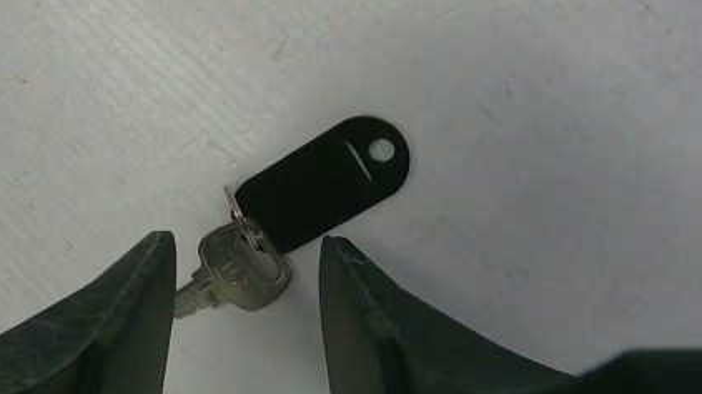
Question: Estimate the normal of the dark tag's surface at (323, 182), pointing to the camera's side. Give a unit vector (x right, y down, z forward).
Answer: x=-0.09, y=0.22, z=-0.97

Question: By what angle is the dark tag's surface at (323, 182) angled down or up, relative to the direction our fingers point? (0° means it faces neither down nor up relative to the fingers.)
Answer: up by 39°

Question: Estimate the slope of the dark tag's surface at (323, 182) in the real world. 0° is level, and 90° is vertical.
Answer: 2°

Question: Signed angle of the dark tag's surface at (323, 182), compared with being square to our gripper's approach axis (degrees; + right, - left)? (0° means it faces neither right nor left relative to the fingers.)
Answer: -17

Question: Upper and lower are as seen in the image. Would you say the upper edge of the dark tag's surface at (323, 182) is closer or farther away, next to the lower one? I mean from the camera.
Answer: closer

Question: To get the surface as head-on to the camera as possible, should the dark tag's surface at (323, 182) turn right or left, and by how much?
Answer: turn it right by 8°

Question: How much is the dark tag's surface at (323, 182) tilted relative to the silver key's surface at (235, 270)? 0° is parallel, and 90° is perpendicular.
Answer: 4°

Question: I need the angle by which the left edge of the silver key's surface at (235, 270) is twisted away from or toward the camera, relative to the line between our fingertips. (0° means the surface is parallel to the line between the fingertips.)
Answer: away from the camera by 15°

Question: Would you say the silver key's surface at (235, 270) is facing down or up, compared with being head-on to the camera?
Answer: down

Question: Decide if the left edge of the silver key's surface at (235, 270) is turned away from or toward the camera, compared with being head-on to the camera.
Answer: away from the camera

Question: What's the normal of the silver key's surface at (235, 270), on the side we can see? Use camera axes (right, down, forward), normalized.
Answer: x=-0.12, y=0.28, z=-0.95

